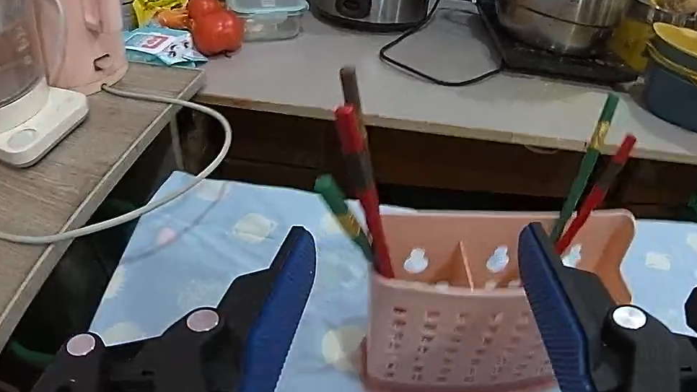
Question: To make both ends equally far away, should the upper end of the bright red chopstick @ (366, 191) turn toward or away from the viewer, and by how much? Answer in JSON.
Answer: {"turn": "away", "degrees": 40}

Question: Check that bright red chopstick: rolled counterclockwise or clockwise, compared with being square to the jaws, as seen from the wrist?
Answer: CCW

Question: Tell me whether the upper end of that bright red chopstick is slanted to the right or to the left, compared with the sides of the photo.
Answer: Left

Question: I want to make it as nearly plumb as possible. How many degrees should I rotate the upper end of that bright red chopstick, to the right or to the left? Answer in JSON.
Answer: {"turn": "right", "degrees": 15}

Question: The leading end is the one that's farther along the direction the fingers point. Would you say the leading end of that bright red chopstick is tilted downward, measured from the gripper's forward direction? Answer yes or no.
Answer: Yes

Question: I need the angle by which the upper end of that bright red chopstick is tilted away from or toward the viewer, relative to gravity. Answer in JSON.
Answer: {"direction": "none", "degrees": 0}

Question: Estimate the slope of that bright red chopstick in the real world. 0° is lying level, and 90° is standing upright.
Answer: 75°

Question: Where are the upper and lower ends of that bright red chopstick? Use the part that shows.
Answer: (344, 104) and (389, 278)

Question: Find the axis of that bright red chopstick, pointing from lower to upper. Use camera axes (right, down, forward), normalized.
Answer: x=-0.22, y=-0.75, z=-0.62

